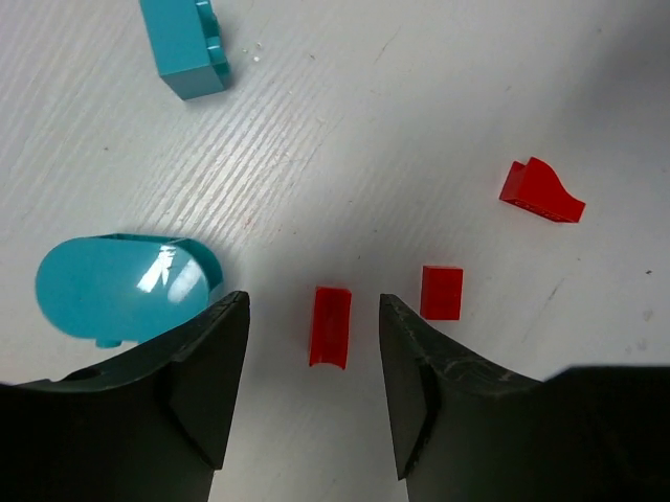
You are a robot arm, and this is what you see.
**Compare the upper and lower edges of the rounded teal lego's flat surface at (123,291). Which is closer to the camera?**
upper

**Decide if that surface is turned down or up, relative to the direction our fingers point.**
up

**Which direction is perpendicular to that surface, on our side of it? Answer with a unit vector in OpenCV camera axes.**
(0.11, 0.09, -0.99)

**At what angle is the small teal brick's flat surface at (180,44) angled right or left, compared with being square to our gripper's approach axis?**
right by 7°

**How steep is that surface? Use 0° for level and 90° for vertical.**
2°

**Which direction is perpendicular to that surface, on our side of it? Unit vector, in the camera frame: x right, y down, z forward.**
(0.10, 0.12, -0.99)

